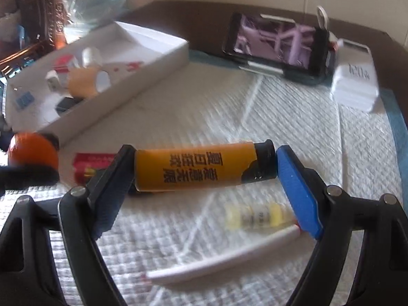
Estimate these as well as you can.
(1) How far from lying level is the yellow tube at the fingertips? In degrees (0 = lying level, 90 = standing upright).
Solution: 6°
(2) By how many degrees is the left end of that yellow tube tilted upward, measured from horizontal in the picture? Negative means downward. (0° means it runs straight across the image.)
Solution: -5
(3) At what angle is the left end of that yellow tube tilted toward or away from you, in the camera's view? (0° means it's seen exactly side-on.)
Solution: 7° toward
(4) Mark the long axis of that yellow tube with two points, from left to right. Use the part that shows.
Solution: (133, 171) and (276, 158)
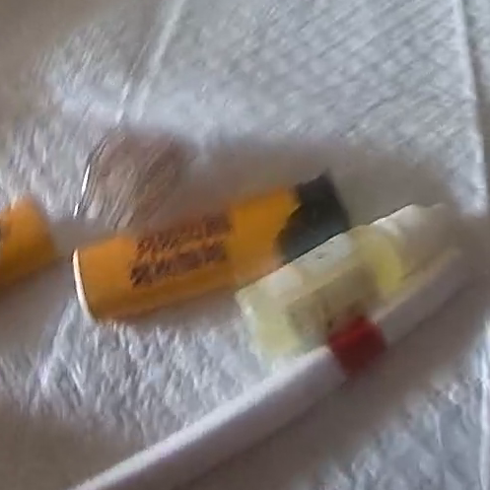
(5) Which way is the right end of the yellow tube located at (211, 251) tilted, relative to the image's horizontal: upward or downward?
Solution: up
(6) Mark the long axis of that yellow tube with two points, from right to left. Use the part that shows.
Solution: (341, 199) and (78, 296)
